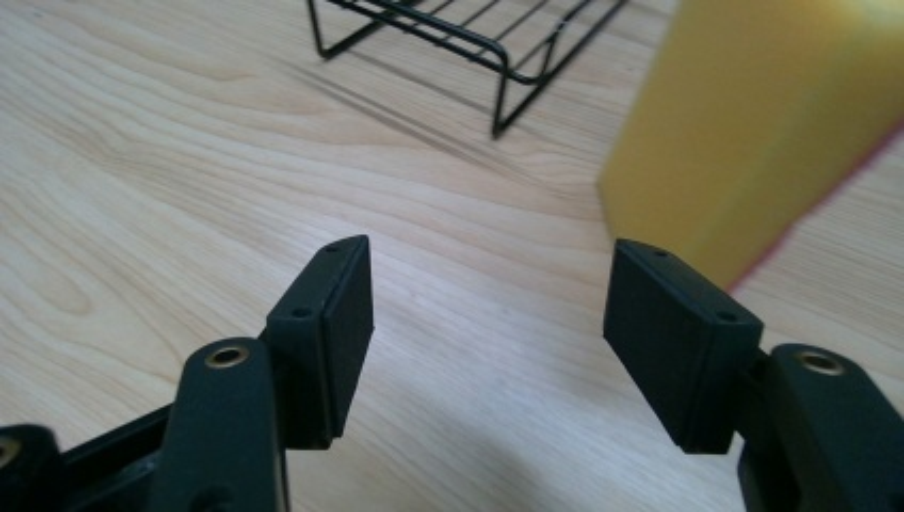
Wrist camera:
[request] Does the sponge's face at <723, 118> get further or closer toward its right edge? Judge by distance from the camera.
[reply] closer
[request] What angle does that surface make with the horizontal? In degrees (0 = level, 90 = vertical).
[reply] 90 degrees
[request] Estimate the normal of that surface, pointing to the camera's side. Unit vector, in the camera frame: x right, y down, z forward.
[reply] x=-0.99, y=0.08, z=-0.13
